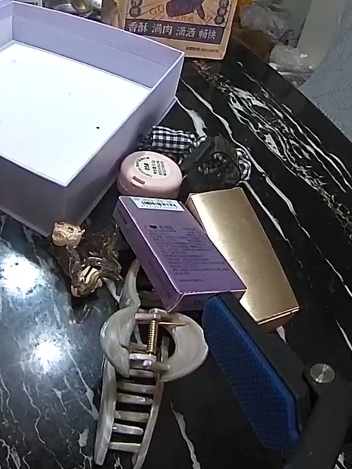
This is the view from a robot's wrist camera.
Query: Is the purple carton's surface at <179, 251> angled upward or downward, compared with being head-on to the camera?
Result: up
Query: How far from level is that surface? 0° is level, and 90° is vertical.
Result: 22°
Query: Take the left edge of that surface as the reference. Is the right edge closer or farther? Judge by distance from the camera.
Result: farther
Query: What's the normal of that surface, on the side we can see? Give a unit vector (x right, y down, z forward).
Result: x=0.38, y=-0.79, z=-0.48
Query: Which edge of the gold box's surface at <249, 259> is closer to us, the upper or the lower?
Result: lower
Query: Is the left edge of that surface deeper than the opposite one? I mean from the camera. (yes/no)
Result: no
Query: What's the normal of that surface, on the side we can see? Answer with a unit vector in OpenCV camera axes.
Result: x=0.26, y=-0.57, z=-0.78
